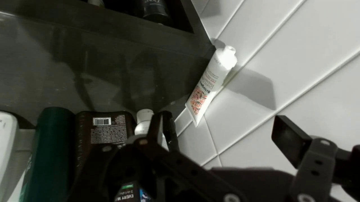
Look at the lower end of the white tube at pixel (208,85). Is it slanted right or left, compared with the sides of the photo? left
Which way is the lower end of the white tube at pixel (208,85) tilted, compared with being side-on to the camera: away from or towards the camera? away
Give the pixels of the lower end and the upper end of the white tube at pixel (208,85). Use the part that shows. (188,122) and (231,46)
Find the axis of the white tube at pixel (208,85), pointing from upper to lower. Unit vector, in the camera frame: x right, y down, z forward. [-0.31, 0.66, 0.68]
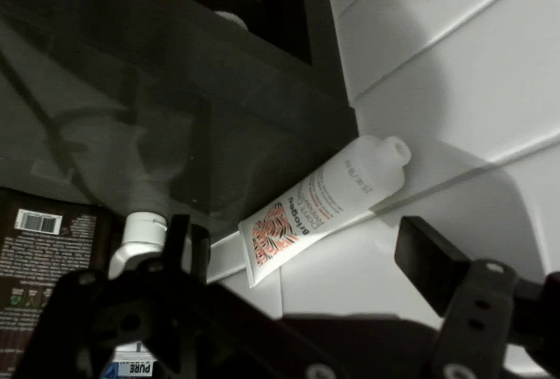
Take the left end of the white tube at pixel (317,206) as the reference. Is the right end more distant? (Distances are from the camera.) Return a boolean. false
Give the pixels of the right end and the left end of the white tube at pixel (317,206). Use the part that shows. (407,145) and (234,262)
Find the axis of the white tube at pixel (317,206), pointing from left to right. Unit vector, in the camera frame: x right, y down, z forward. [0.55, -0.47, -0.69]
